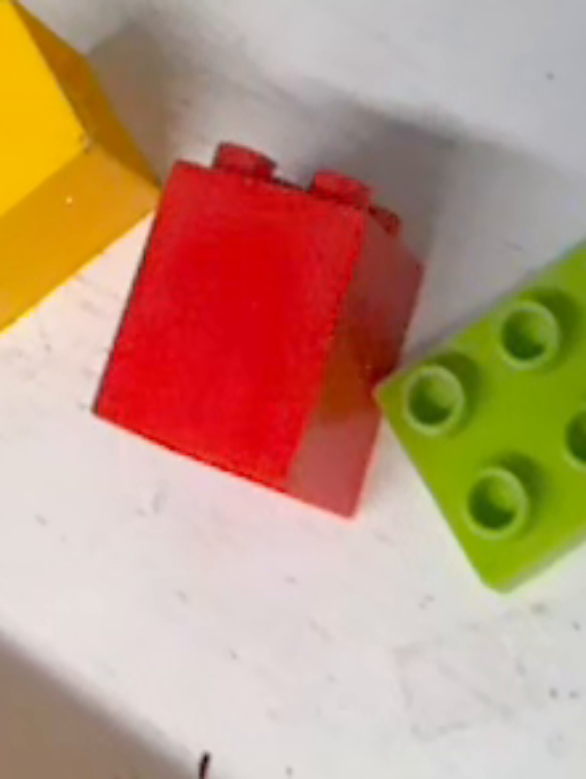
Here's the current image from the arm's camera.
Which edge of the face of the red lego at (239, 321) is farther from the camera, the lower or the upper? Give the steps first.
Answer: Normal (right, down, forward): [-0.30, -0.17, -0.94]
Result: upper
